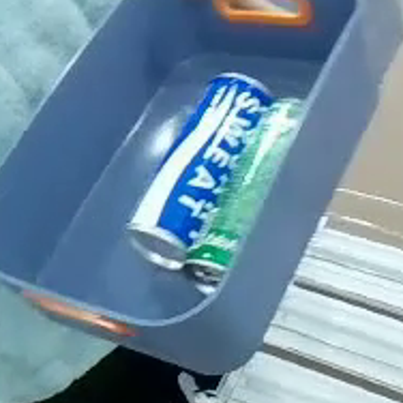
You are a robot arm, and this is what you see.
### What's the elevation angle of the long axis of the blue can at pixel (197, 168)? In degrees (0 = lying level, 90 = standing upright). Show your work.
Ends: upper (247, 76); lower (149, 260)
Axis, lower to upper (right, down, forward): [0.40, -0.81, 0.43]
Up: [-0.33, -0.57, -0.75]
Result: 0°

